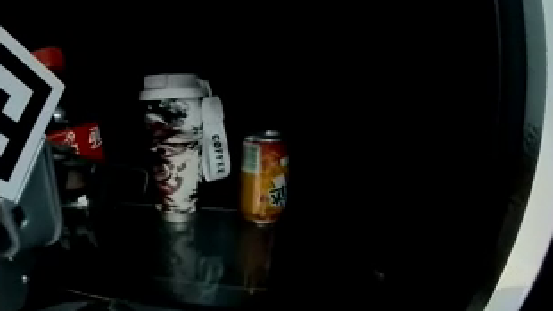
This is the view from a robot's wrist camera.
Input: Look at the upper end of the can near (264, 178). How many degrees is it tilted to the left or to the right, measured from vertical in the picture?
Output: 4 degrees to the right.
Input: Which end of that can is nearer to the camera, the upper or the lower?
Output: The upper end.
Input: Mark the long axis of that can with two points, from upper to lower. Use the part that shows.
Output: (266, 131) and (260, 224)
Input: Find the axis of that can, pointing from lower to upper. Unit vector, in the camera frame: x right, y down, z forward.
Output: (0.05, -0.97, -0.23)
